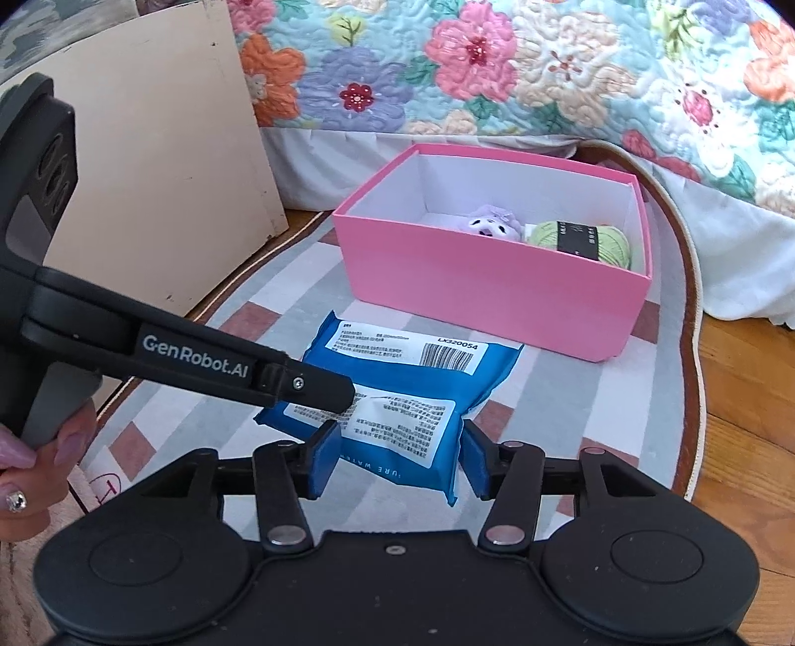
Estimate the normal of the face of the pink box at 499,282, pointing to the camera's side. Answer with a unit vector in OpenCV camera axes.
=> [-0.44, 0.69, -0.58]
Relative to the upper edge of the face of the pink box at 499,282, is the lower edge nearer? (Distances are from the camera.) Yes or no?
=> No.
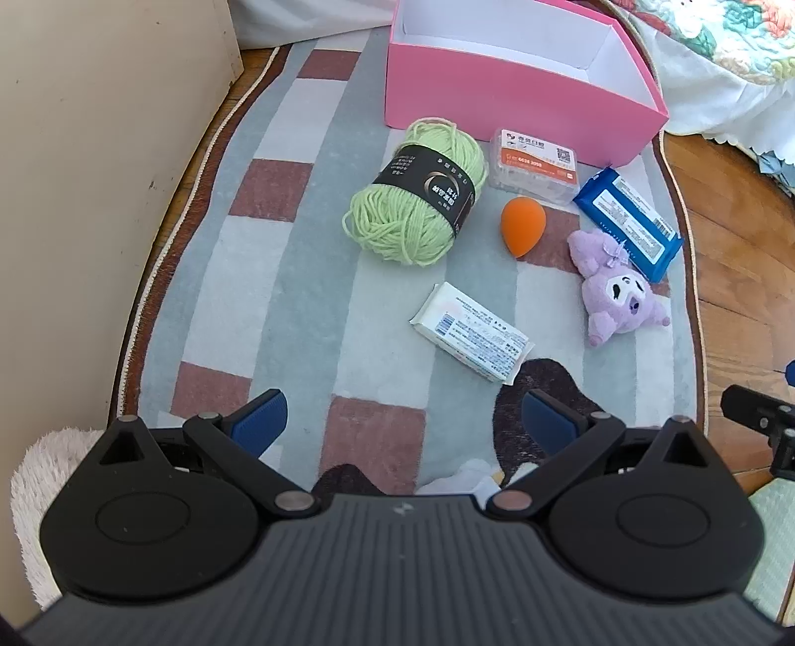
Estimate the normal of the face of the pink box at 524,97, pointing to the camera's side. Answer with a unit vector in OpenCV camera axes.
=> [-0.10, 0.97, -0.24]
